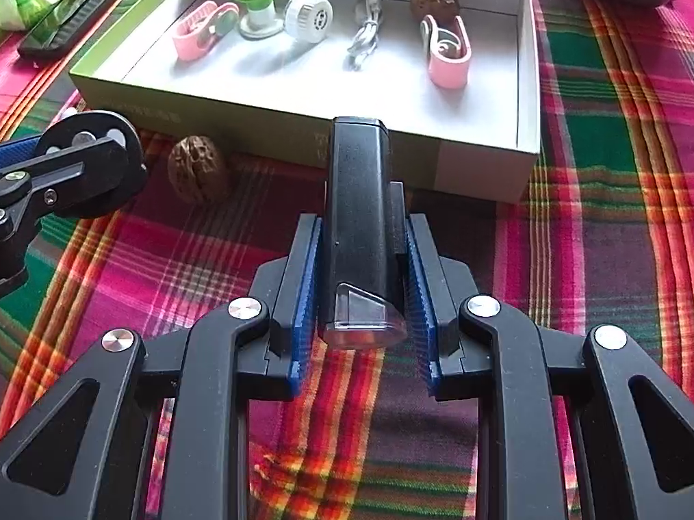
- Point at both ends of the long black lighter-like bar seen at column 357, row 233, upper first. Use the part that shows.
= column 359, row 117 and column 356, row 349
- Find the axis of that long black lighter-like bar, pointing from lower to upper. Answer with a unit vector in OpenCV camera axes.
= (0.03, -0.91, 0.41)
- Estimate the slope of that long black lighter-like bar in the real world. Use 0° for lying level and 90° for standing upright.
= 1 degree.
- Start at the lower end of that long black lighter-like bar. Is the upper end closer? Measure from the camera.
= No.
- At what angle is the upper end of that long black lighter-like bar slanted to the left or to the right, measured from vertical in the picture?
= To the right by 1 degree.
